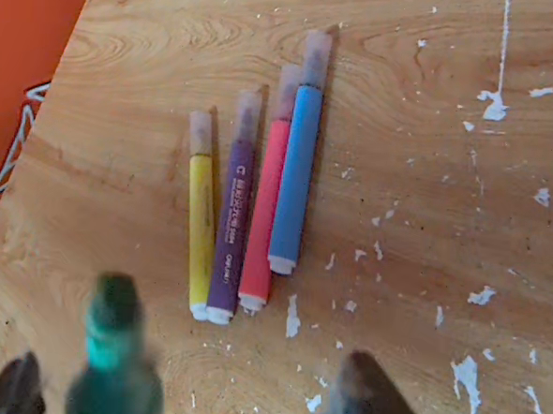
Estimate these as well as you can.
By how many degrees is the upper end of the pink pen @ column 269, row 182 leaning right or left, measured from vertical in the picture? right by 10°
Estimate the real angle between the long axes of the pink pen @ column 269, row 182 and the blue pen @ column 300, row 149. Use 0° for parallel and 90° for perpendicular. 1°
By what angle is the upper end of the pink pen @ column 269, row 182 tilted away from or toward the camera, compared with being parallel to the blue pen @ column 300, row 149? 0°
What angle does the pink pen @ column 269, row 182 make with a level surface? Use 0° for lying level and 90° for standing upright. 0°
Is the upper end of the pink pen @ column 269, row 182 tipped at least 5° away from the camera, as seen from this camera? yes
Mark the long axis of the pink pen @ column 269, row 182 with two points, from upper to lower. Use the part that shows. column 290, row 62 and column 246, row 311
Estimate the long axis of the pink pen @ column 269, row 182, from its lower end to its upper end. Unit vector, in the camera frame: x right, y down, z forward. [0.19, -0.95, 0.24]
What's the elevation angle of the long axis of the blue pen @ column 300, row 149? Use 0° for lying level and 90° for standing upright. 1°
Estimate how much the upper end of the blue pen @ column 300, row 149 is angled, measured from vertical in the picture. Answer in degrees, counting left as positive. -10
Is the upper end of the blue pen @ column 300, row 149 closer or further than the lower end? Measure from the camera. further
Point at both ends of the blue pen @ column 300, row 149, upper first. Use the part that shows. column 320, row 31 and column 279, row 274
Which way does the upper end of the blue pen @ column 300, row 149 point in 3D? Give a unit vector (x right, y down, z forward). [0.20, -0.95, 0.24]
